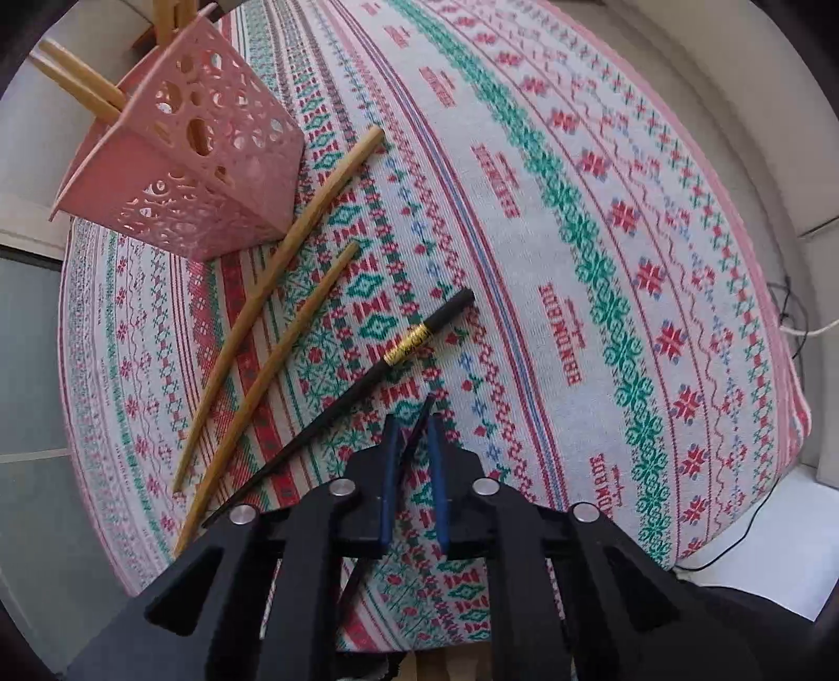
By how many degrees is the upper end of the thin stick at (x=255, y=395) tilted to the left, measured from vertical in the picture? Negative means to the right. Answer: -30
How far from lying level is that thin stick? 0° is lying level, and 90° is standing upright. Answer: 1 degree
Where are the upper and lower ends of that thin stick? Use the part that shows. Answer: (x=357, y=242) and (x=178, y=557)
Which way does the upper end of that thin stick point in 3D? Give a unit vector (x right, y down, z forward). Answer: [0.59, -0.80, -0.03]
